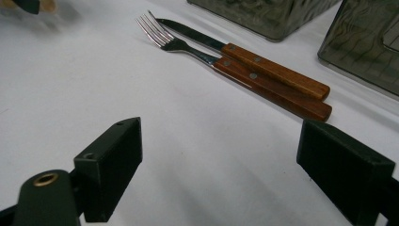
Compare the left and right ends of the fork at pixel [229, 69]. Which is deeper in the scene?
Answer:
the left end
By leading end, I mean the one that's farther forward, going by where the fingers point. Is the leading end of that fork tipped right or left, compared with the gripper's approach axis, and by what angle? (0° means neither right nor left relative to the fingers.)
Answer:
left by 49°
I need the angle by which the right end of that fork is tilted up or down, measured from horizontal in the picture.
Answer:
down by 25°
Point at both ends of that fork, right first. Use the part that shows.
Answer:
[328, 116] and [134, 24]
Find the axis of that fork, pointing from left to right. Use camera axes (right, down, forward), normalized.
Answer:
[0.72, 0.48, -0.49]
